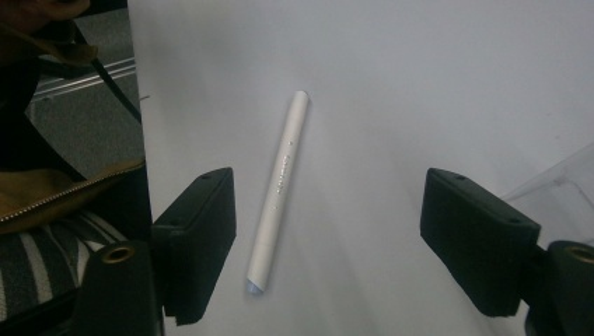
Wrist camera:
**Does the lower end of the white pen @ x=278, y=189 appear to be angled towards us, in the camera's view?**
yes

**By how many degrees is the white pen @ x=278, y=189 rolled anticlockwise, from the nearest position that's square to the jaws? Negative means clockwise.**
-15

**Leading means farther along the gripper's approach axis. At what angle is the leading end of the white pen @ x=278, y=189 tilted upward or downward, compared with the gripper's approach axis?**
49 deg up

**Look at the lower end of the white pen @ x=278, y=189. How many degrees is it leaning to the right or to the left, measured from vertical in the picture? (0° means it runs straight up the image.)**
14 deg left

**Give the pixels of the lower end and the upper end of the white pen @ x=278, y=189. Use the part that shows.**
x=253, y=293 and x=302, y=91

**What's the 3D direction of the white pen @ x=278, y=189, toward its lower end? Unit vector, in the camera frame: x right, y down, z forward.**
[-0.20, 0.90, -0.39]

